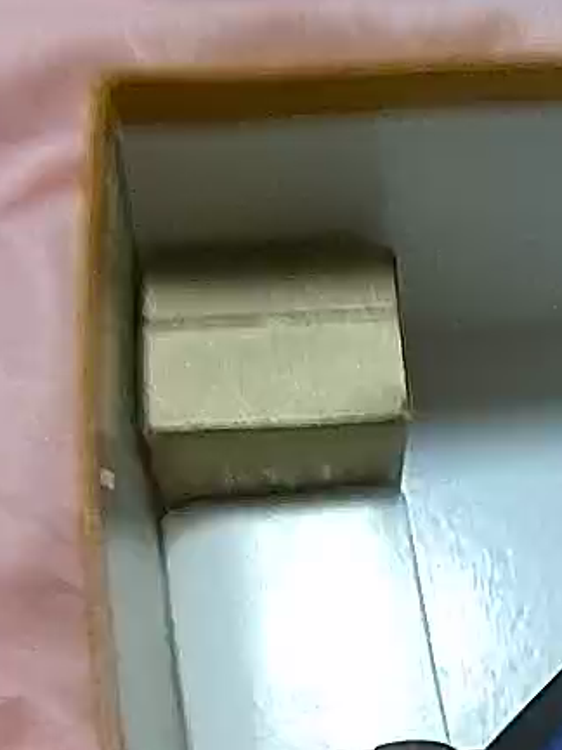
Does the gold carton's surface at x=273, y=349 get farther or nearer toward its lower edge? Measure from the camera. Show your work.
Normal (right, down, forward): x=0.01, y=-0.44, z=-0.90
Result: nearer
